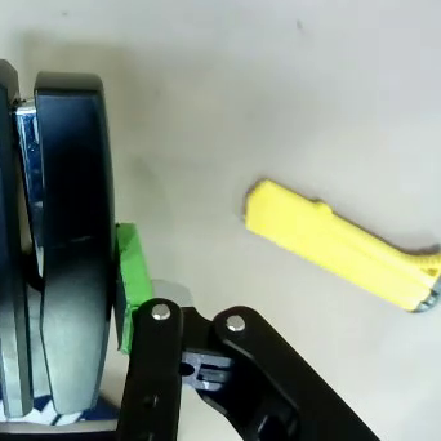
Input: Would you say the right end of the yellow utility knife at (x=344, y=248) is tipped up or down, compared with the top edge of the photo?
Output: down
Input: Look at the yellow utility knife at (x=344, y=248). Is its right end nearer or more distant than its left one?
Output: more distant
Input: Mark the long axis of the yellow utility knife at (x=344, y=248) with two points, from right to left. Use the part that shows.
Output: (x=438, y=297) and (x=246, y=199)
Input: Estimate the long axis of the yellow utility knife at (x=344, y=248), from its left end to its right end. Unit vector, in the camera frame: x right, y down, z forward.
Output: (0.85, 0.39, 0.36)
